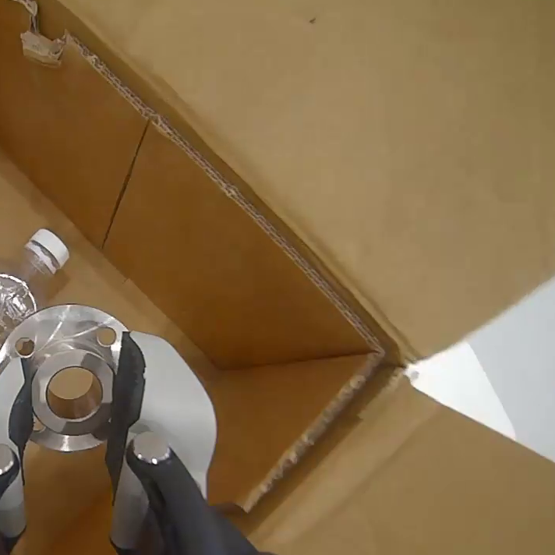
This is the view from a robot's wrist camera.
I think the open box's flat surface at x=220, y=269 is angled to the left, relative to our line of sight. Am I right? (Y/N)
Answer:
Y
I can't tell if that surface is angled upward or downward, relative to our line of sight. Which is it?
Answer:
Downward.
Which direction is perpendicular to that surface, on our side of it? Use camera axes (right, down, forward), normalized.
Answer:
x=-0.53, y=0.63, z=-0.56
